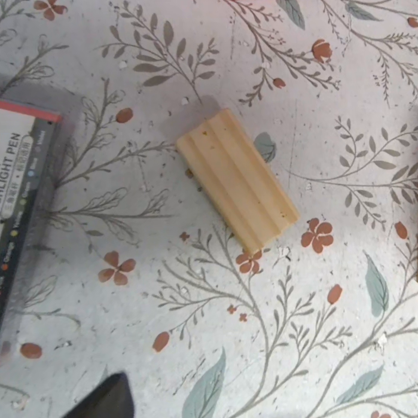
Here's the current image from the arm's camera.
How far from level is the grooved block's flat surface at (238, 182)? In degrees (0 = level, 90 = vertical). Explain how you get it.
Normal (right, down, forward): x=0.05, y=-0.06, z=-1.00
Up: x=0.03, y=-0.04, z=-1.00
Result: 2 degrees
